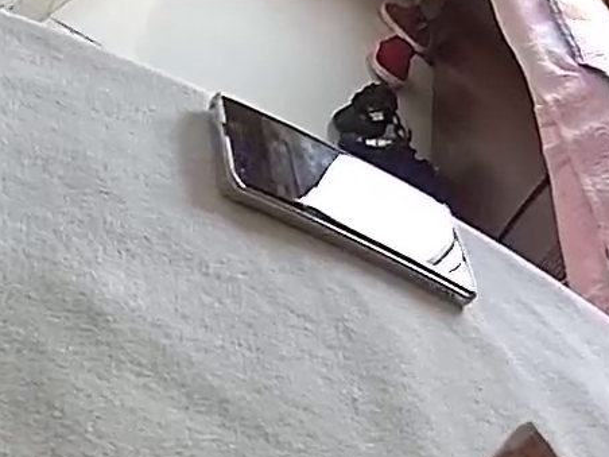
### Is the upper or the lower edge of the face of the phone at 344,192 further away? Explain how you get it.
Normal (right, down, forward): (0.56, -0.65, -0.52)
Result: the upper edge

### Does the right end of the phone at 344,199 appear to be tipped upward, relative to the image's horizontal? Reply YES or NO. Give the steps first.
Ends: right 484,275; left 199,132
Result: NO

